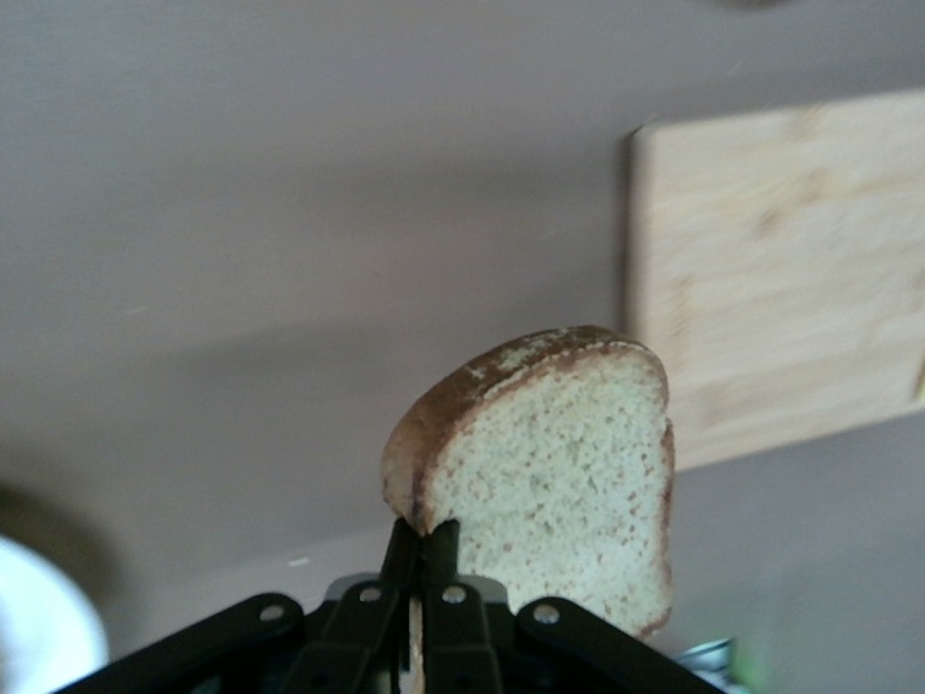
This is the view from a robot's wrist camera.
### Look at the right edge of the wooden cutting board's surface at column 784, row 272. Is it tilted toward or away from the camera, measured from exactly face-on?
away from the camera

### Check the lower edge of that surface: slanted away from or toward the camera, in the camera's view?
away from the camera

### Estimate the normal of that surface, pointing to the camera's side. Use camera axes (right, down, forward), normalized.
[0.21, 0.41, -0.89]

